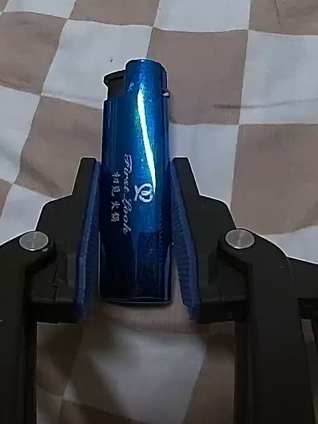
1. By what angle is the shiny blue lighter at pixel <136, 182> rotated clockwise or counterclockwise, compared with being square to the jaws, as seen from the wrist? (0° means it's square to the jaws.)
CW by 1°.
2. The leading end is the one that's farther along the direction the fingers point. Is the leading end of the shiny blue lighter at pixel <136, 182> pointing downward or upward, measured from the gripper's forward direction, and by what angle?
Up by 46°.
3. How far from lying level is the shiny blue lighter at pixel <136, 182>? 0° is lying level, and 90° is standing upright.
2°.
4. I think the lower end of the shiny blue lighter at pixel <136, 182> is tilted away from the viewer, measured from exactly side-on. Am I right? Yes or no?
No.
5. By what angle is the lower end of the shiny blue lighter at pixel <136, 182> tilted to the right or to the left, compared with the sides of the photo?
Left by 1°.
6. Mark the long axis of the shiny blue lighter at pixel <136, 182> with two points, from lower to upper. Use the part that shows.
<134, 304> and <137, 59>
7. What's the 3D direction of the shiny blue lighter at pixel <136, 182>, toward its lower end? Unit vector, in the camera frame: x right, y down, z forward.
(0.01, 0.99, -0.14)
